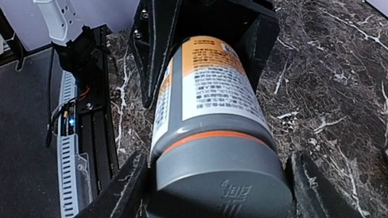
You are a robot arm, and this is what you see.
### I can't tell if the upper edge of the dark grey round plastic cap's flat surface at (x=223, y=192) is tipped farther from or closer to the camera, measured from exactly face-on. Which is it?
closer to the camera

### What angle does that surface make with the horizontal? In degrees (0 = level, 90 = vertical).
68°

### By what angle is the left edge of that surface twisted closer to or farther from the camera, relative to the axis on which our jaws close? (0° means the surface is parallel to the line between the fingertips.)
closer to the camera by 5°

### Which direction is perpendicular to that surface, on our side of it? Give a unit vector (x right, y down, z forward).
(0.00, 0.55, -0.83)

